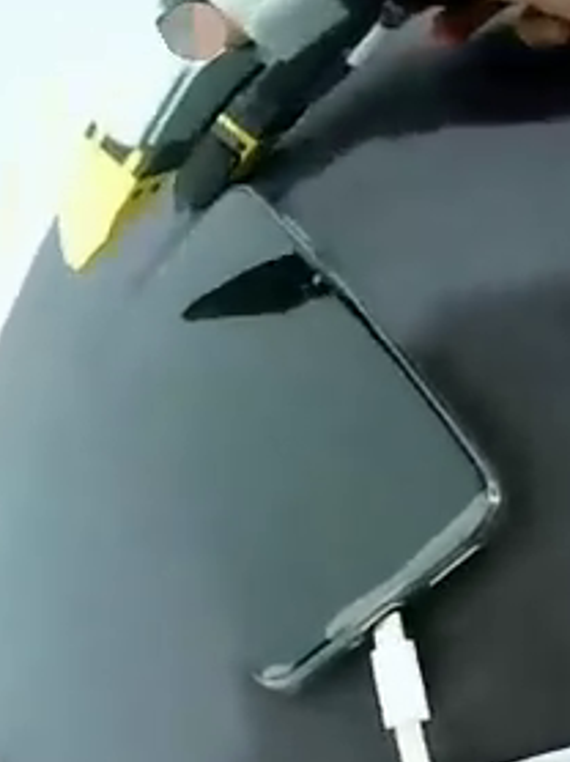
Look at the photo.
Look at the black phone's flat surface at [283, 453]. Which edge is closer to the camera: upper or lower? Lower.
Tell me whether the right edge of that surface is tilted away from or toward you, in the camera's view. Toward.
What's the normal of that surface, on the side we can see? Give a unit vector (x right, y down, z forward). (-0.64, -0.38, -0.66)
